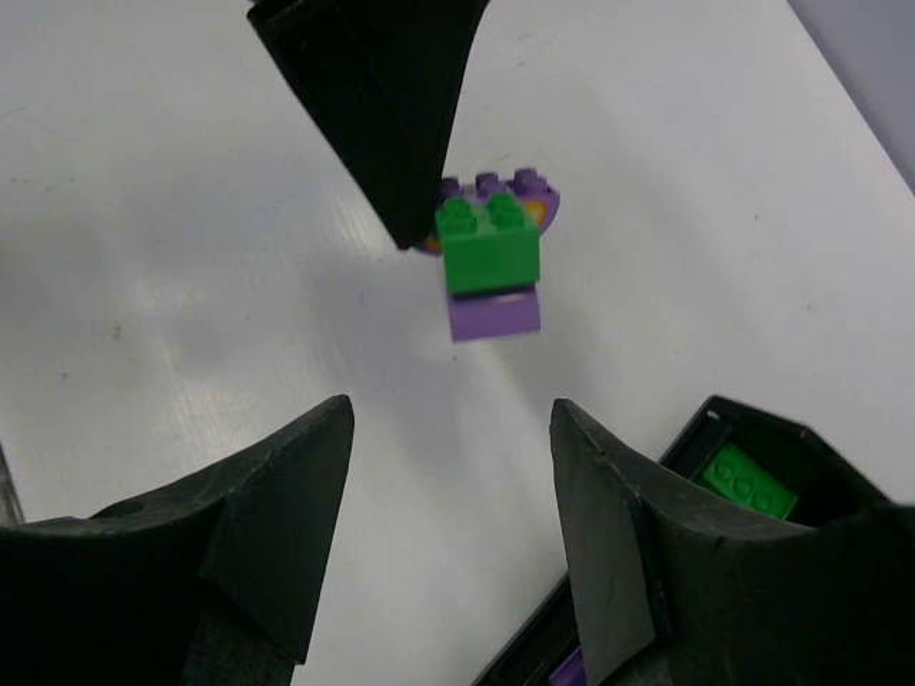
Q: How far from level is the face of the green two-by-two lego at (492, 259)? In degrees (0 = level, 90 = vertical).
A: 42°
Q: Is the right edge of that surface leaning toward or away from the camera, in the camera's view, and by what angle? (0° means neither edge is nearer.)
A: 12° away
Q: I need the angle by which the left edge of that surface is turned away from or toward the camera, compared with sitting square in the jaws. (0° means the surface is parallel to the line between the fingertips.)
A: 10° toward
